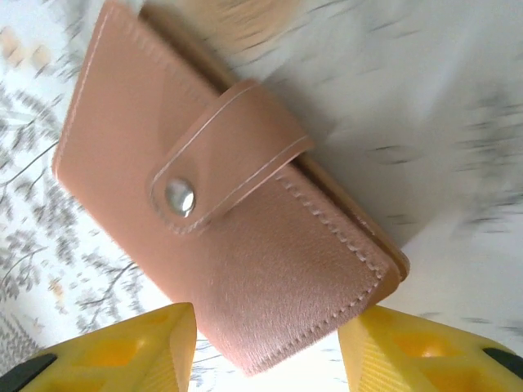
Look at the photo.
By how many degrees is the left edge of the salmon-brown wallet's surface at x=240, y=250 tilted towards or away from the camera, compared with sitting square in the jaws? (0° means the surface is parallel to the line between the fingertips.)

away by 26 degrees

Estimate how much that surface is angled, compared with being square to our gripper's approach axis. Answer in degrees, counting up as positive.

7

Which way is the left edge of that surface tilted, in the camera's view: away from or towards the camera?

away

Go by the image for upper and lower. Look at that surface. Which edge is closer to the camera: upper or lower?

upper

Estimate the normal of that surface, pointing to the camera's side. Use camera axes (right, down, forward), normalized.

[-0.45, 0.29, -0.85]

